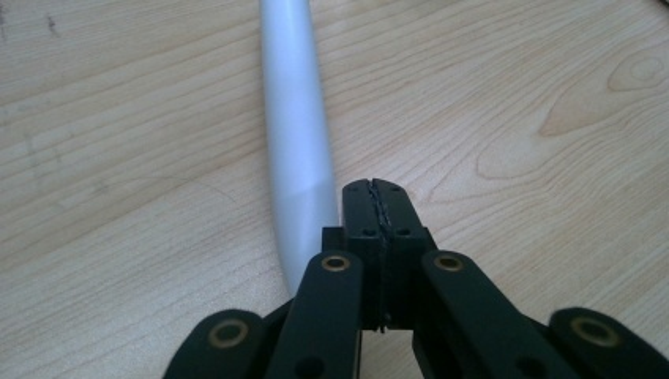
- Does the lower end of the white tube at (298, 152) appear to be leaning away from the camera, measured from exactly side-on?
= no
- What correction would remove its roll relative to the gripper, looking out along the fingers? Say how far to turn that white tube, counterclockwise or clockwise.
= turn it clockwise by 7°
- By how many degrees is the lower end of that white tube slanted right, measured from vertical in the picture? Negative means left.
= 4
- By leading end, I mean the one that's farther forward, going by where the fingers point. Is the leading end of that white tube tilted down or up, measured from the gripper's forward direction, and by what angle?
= up by 54°
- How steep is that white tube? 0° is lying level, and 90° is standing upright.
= 6°
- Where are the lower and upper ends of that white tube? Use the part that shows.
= (308, 291) and (287, 0)
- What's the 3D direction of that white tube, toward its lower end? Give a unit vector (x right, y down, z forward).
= (0.10, 0.95, -0.31)
